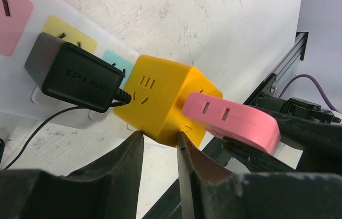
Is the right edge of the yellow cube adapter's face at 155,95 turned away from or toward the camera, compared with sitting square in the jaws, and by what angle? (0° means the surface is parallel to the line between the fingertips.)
toward the camera by 34°
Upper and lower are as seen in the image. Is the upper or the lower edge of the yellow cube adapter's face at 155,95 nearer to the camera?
the lower edge
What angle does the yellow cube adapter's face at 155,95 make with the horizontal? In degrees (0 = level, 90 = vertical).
87°
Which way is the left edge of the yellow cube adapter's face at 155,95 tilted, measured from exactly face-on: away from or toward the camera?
away from the camera
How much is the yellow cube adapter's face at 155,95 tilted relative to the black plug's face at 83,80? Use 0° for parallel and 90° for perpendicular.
80°
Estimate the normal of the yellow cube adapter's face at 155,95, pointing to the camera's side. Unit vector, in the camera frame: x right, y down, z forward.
x=-0.54, y=-0.28, z=-0.80
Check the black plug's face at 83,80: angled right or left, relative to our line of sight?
right
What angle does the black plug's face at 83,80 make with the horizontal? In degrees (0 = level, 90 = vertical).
8°
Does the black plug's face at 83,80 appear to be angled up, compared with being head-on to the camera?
no
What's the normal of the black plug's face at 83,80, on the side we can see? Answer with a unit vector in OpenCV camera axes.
x=0.60, y=0.33, z=-0.73
